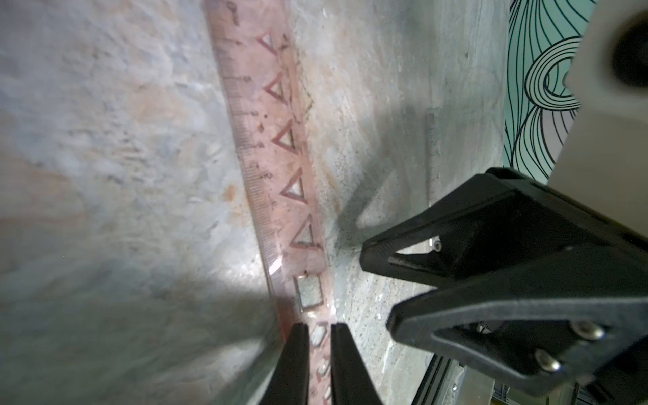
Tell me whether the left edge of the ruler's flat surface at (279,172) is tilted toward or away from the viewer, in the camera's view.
toward
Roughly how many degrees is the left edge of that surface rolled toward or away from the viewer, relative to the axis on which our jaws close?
45 degrees toward
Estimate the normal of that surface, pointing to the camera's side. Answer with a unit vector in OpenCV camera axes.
[0.72, 0.07, -0.69]
